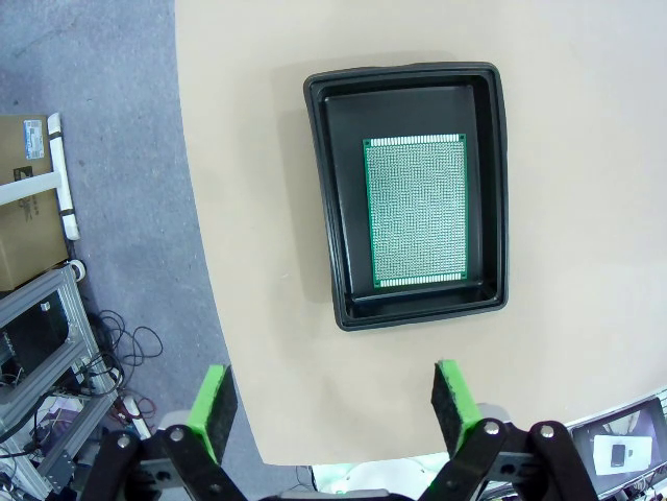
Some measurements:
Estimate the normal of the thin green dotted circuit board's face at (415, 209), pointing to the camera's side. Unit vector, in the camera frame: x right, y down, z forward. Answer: (-0.03, 0.31, -0.95)
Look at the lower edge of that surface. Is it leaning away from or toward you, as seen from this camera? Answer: Away
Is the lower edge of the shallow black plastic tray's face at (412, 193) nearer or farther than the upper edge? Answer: Farther
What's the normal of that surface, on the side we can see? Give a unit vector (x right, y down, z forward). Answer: (-0.02, 0.31, -0.95)
